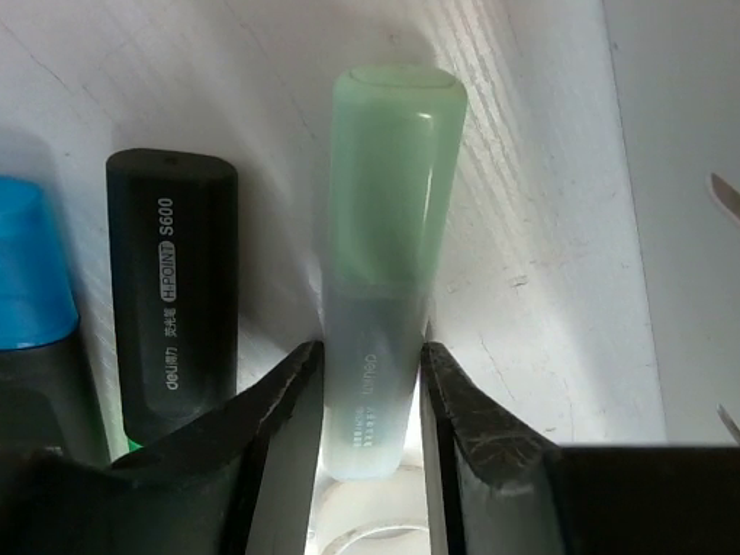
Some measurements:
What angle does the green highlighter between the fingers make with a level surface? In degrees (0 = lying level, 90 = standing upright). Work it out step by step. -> Ends: upper x=397, y=62; lower x=364, y=482
Axis, lower to upper (right, down, forward): (0.05, -0.79, -0.61)
Up: (0.09, 0.59, -0.81)
Result: 2 deg
